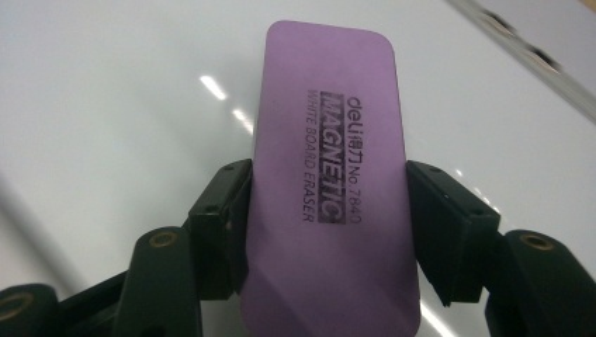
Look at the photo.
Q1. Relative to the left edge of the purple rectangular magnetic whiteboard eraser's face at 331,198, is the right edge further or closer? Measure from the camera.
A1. Further.

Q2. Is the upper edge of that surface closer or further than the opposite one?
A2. Further.

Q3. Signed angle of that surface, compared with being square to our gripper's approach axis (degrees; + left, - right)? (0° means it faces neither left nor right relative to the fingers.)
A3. -5

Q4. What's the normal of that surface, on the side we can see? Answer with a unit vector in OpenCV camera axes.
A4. x=0.08, y=-0.26, z=-0.96

